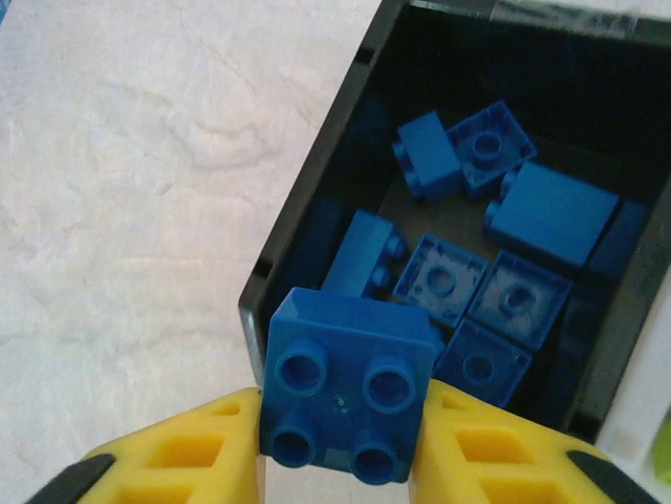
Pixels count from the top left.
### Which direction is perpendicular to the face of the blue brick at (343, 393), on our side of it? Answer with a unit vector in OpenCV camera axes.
[-0.09, 0.18, -0.98]

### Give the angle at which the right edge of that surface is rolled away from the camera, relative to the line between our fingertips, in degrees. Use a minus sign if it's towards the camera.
-5

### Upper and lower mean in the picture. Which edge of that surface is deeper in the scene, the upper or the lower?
Lower.

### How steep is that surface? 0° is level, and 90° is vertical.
24°.

